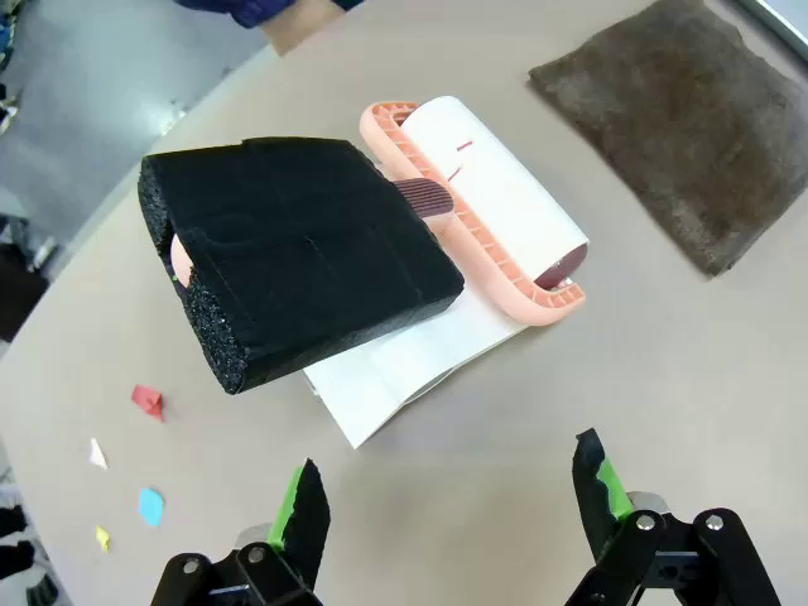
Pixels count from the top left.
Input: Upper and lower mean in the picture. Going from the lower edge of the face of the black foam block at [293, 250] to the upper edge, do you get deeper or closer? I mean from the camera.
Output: Deeper
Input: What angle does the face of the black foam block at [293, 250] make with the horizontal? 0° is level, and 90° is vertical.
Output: 46 deg
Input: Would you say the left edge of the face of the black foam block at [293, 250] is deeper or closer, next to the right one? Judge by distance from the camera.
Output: Closer
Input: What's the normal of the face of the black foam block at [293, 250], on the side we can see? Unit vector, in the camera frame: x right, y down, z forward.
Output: [0.49, -0.49, -0.72]
